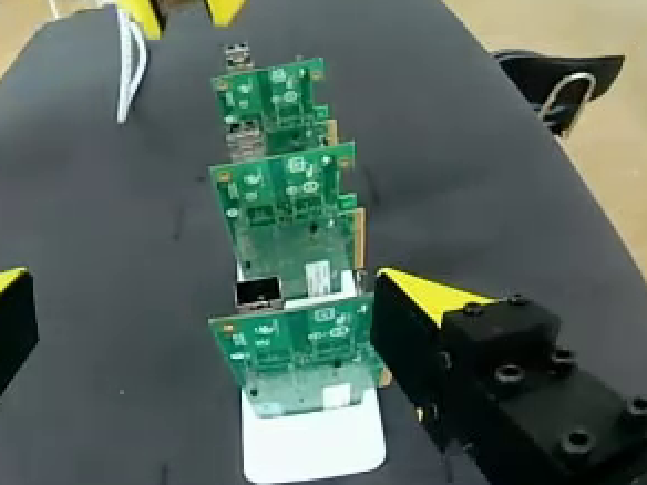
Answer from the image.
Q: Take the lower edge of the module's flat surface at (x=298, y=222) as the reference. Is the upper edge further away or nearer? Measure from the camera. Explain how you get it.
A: Normal (right, down, forward): (0.16, 0.77, -0.61)
Result: Nearer
